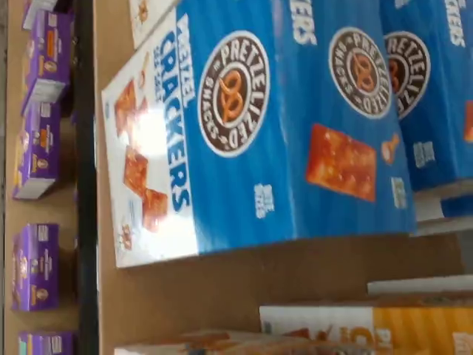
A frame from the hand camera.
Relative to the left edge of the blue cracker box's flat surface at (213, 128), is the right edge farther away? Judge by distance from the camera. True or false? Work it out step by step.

Normal (right, down, forward): [-0.82, -0.04, -0.57]
Result: false

